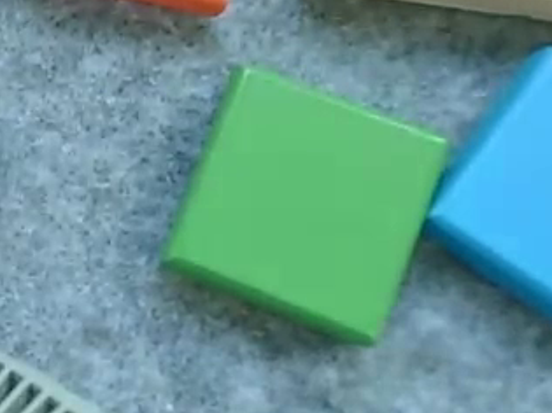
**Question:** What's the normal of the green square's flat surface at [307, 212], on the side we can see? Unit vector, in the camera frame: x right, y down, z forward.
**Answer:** (0.28, -0.14, -0.95)

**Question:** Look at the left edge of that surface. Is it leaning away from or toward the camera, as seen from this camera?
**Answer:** Toward.

